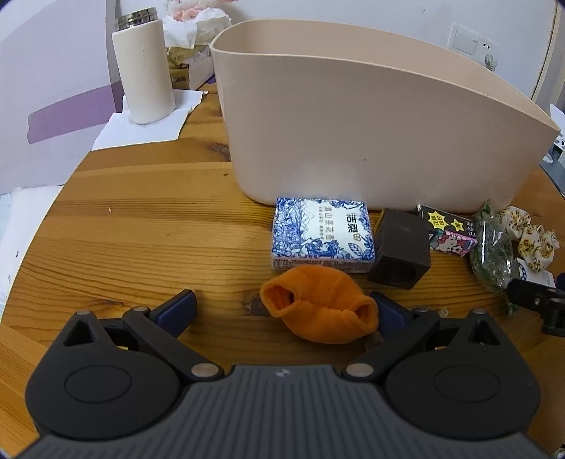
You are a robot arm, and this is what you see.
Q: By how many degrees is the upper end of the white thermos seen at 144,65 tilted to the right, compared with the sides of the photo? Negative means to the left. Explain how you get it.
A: Ends: upper 137,10; lower 154,121
Result: -9
